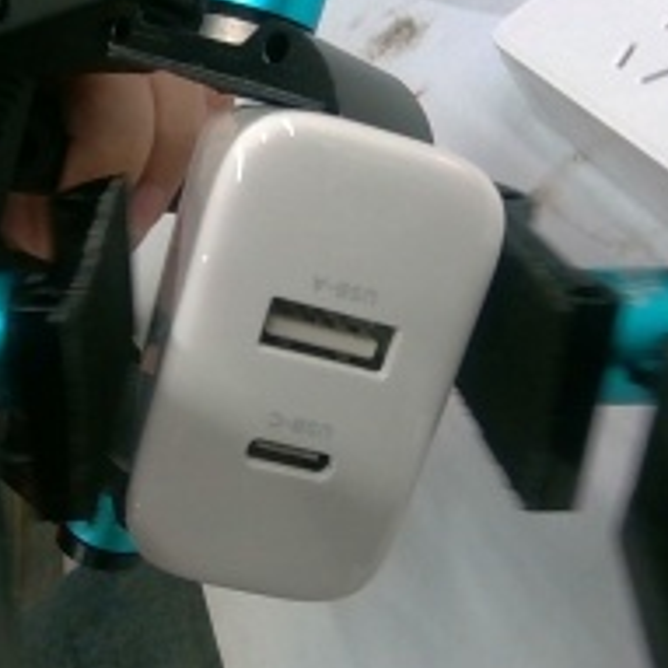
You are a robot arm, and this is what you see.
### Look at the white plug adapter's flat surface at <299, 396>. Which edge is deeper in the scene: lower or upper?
lower

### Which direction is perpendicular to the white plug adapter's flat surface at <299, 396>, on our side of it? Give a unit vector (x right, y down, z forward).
(0.16, 0.24, -0.96)

